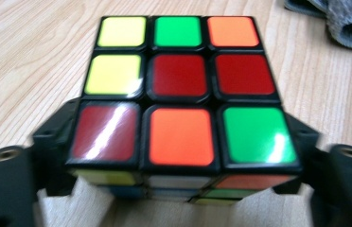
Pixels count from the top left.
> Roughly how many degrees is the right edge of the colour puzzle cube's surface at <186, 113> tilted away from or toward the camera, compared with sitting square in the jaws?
3° toward.
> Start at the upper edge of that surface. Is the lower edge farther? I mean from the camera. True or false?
False.
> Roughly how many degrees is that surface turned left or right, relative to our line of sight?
6° right.
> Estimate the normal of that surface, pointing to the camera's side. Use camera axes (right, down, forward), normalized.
[0.05, -0.48, -0.87]
